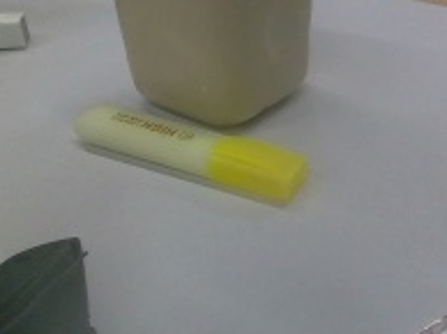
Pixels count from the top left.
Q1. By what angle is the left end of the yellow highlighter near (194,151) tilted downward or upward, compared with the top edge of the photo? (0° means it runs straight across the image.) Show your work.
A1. Ends: left (76,117); right (303,183)
Result: 16° up.

